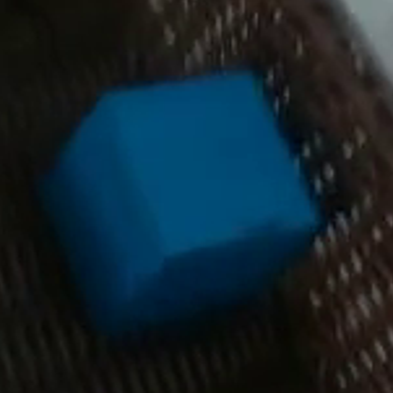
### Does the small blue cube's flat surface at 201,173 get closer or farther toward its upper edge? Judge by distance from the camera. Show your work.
Normal (right, down, forward): x=0.35, y=-0.47, z=-0.81
Result: farther

